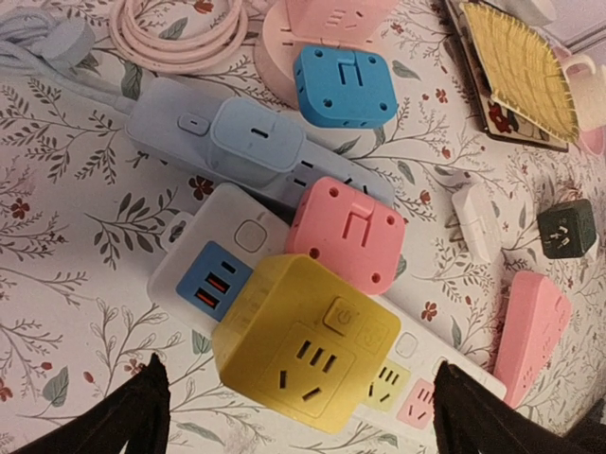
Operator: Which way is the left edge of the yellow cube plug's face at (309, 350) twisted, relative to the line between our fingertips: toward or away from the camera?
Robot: toward the camera
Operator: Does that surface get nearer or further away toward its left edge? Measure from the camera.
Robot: nearer
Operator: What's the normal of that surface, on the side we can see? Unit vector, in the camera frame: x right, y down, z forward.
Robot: x=0.32, y=-0.11, z=-0.94
